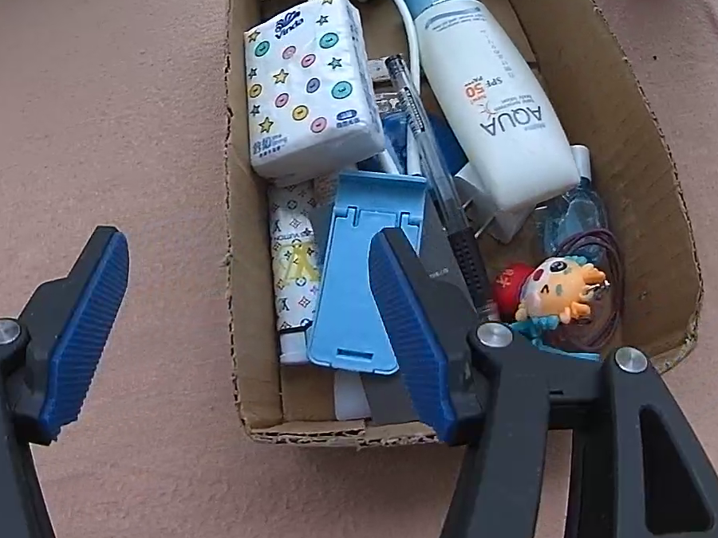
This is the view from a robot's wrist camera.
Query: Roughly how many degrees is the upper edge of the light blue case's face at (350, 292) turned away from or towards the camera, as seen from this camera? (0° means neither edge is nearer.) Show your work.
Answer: Normal (right, down, forward): (-0.02, -0.17, -0.99)
Result: Away by 7°.
